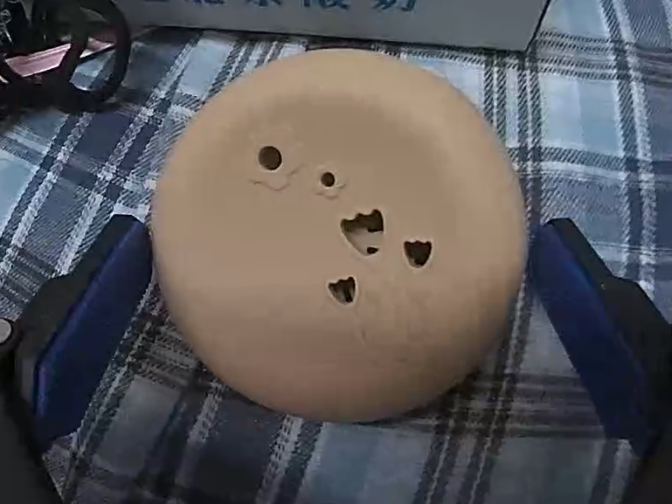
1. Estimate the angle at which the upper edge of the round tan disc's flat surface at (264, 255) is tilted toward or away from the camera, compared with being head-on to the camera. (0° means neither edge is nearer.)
1° toward
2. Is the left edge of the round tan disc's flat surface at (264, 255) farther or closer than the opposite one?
Farther
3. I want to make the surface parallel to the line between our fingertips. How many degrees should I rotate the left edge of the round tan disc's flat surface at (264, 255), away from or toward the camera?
Turn it 11° toward the camera
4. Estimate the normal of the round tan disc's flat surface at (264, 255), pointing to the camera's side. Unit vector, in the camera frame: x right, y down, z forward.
(-0.19, 0.01, -0.98)
